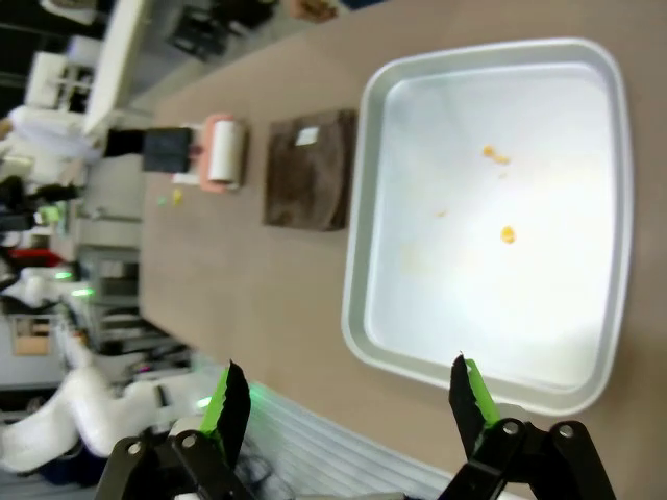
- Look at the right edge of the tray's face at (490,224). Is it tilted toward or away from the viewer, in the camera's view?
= toward
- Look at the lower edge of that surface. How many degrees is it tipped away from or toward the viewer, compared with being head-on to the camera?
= toward by 6 degrees
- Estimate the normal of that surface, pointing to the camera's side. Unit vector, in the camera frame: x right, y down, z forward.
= [-0.65, -0.04, -0.76]
